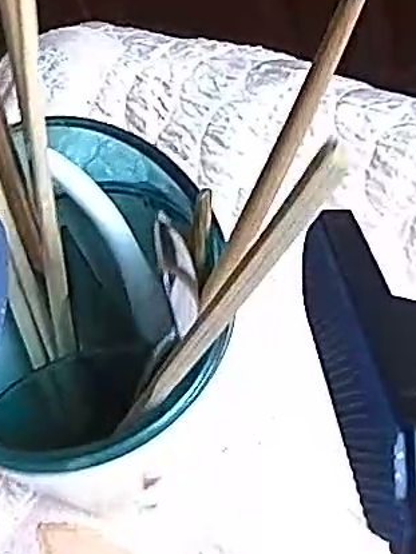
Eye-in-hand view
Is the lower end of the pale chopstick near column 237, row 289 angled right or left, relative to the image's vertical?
Left
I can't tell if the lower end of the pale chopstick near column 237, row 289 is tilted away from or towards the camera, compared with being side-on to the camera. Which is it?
Away
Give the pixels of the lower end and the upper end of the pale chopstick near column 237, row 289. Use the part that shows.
column 124, row 428 and column 343, row 145
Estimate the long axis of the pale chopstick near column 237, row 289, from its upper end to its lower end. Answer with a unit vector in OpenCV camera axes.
[-0.51, 0.69, 0.52]
